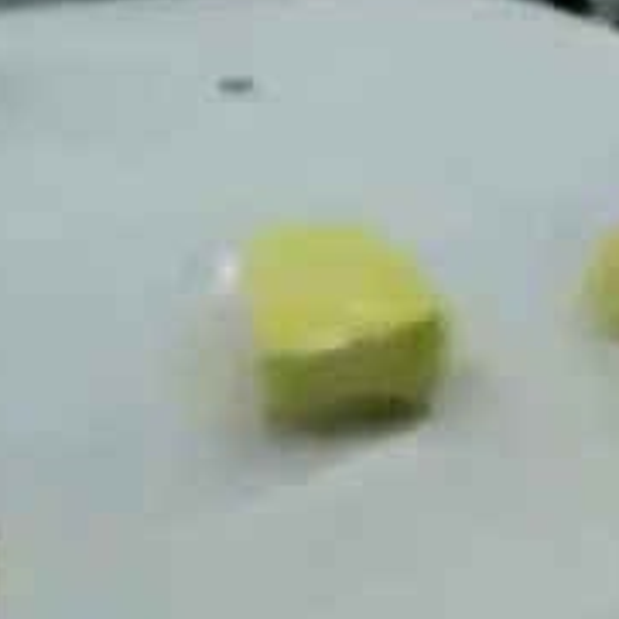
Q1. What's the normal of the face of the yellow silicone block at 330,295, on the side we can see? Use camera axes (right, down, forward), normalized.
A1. (0.00, -0.82, -0.57)

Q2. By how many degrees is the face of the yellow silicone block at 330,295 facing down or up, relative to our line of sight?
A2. up by 56 deg

